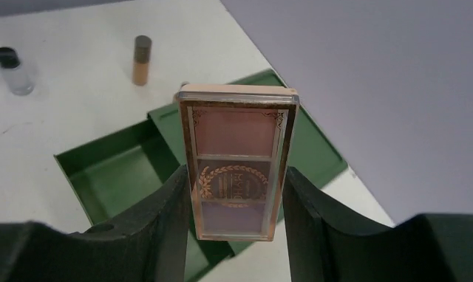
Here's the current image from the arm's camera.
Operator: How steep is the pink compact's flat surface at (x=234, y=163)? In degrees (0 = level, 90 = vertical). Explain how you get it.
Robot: Normal (right, down, forward): (-0.04, 0.62, -0.79)
Up: (0.31, -0.45, -0.83)
Result: 69°
